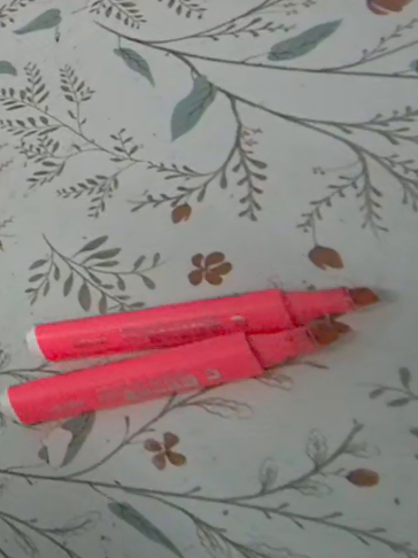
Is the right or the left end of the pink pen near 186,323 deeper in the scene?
Left.
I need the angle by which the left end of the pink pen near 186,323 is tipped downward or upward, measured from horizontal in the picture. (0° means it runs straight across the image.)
Down by 9 deg.
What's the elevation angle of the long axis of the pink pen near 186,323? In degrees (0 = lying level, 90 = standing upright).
1 deg.
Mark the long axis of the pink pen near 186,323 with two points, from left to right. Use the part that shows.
29,346 and 376,294
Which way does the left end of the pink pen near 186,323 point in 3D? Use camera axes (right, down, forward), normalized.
(-0.94, 0.28, 0.21)
